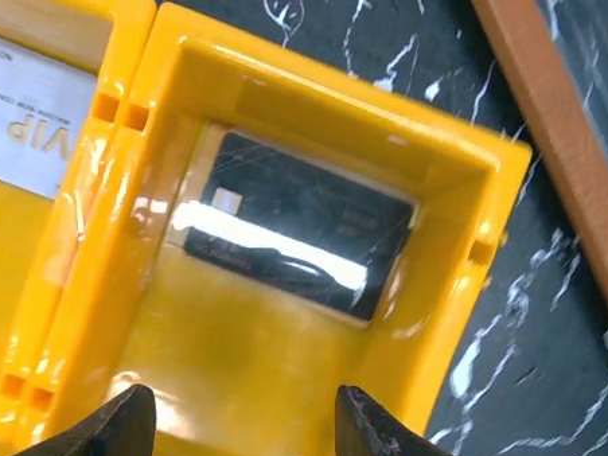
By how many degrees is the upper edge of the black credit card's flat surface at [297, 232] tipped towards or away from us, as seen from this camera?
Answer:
2° away from us
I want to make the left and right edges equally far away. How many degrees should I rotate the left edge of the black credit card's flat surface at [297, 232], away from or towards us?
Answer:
turn it 4° away from us
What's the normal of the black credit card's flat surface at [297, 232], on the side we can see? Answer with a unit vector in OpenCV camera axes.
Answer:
(0.08, -0.05, -1.00)
